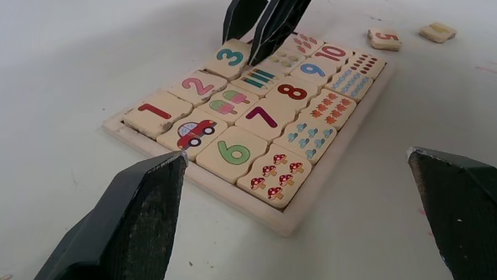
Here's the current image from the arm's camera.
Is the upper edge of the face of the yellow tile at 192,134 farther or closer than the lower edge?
Farther.
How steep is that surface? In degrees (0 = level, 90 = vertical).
1 deg.
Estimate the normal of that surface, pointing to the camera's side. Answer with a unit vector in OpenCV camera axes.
x=0.05, y=-0.73, z=-0.69
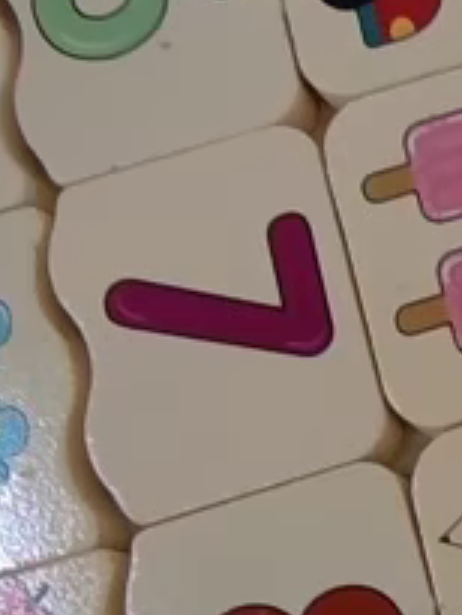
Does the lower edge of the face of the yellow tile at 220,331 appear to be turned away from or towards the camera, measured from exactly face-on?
Towards the camera.
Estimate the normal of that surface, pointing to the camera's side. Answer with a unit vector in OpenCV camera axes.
x=-0.45, y=-0.31, z=-0.84
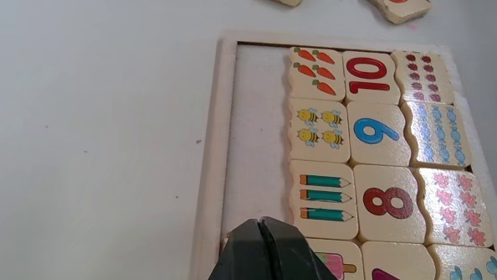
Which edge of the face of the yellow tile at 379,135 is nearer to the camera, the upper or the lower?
The lower edge.
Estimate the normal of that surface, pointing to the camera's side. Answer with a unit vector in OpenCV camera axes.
x=0.09, y=-0.57, z=-0.81
